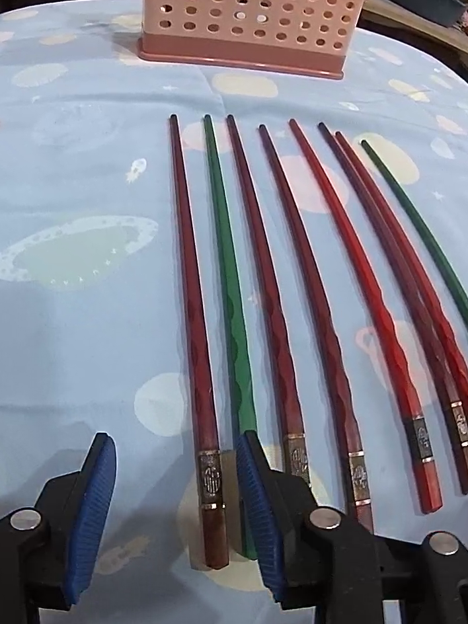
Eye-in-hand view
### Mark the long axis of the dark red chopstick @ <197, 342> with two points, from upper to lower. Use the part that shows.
<172, 115> and <216, 568>

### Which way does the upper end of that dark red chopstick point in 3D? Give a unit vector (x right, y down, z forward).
[-0.13, -0.85, 0.50]

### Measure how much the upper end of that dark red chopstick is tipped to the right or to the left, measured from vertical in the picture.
To the left by 6 deg

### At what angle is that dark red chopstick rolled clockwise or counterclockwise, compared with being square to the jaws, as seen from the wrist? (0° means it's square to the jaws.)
Counterclockwise by 5 deg

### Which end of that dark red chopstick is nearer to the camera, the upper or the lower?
The lower end

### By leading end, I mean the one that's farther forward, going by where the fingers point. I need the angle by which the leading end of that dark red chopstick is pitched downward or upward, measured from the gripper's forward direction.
Upward by 47 deg

